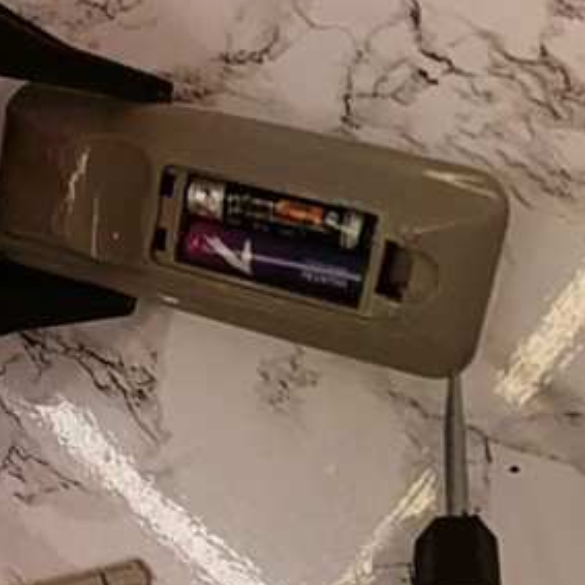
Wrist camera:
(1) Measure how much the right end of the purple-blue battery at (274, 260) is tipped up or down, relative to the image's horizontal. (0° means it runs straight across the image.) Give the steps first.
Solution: Ends: right (364, 282); left (183, 237)
Result: 14 deg down
